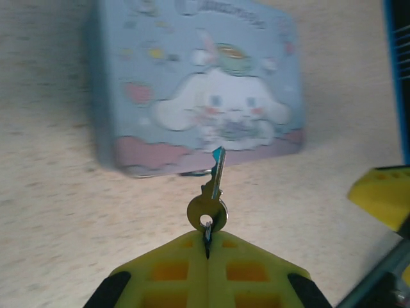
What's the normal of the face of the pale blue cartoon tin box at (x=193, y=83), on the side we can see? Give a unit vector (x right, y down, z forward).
[0.56, -0.03, -0.83]
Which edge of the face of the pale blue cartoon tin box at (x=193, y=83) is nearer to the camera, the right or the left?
the left edge
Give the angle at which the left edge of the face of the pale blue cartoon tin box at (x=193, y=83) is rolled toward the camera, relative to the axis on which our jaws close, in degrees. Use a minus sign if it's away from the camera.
35
